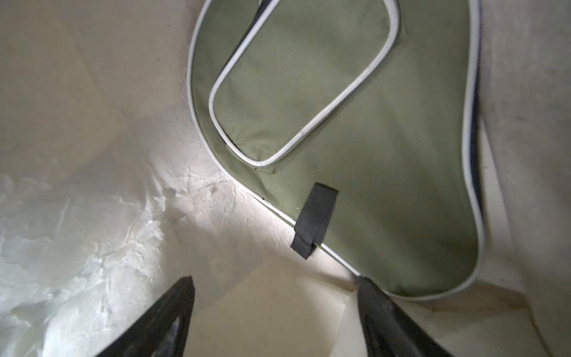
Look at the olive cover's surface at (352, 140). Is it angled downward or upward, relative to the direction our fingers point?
Up
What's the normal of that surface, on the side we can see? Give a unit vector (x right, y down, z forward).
x=-0.32, y=0.25, z=-0.91
